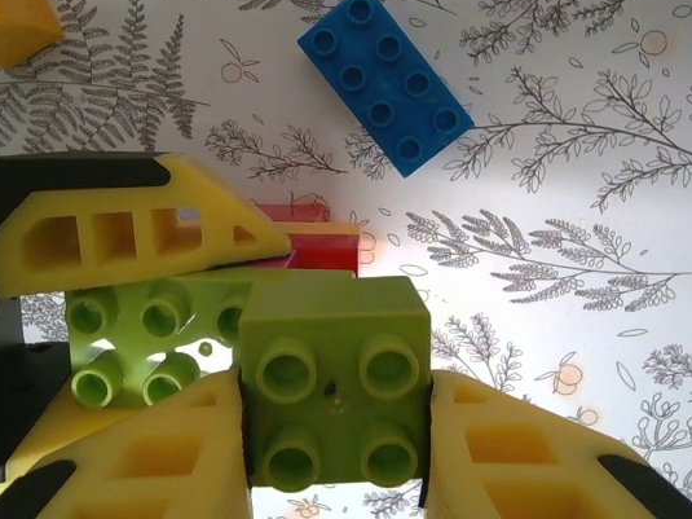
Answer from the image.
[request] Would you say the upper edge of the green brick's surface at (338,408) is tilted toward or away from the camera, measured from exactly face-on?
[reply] Toward
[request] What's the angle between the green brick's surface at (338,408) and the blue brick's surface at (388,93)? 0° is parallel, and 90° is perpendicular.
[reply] 5 deg
